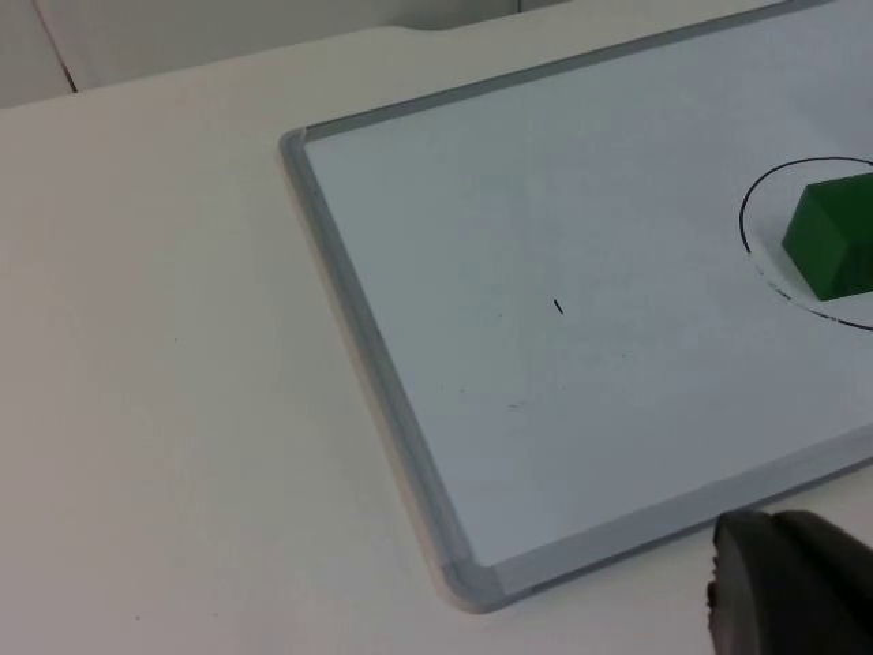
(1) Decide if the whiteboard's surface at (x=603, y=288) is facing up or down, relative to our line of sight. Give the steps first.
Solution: Normal (right, down, forward): [-0.06, -0.65, -0.76]
Result: Up.
